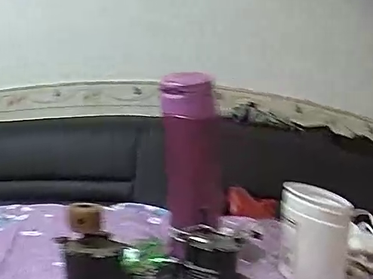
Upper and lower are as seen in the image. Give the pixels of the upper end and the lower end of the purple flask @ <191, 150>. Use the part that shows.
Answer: <181, 71> and <194, 230>
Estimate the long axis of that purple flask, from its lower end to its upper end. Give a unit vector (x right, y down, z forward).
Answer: (-0.01, -0.99, -0.13)
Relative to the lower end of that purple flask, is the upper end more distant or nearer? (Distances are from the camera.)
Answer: Nearer
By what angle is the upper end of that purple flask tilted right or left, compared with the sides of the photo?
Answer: 5 degrees left
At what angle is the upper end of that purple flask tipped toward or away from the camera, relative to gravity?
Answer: 2 degrees toward the camera
